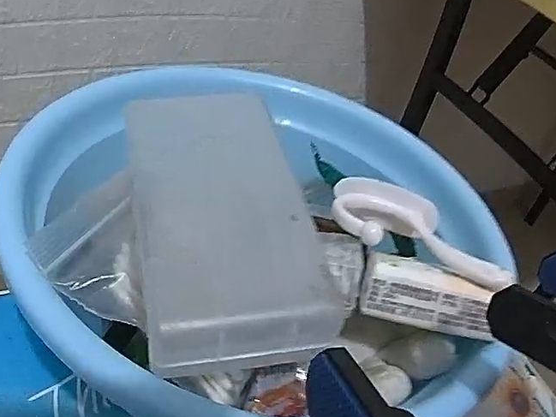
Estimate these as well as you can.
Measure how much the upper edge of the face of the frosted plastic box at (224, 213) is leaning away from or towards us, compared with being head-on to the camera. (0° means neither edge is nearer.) Away from us by 41°.
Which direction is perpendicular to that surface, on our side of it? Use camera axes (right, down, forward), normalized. [0.17, -0.66, -0.74]
